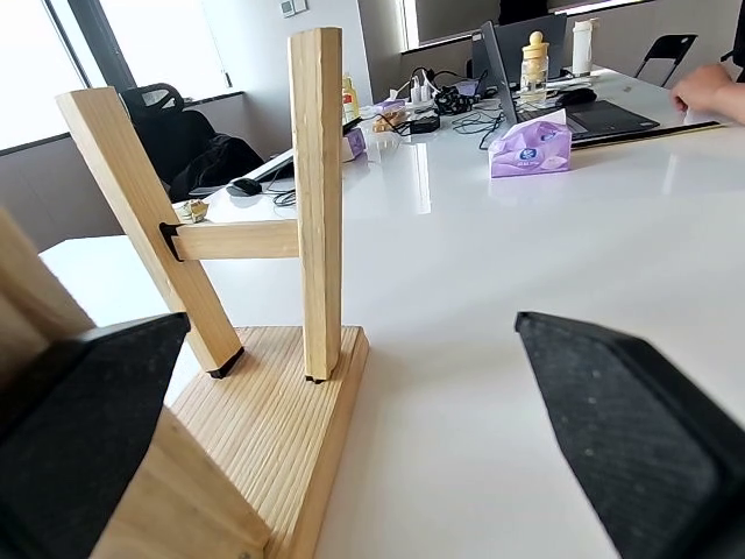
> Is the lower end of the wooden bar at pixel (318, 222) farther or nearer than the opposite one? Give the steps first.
Ends: lower (324, 379); upper (310, 27)
Axis, upper to lower (right, down, forward): x=-0.03, y=0.92, z=0.39
Result: Farther
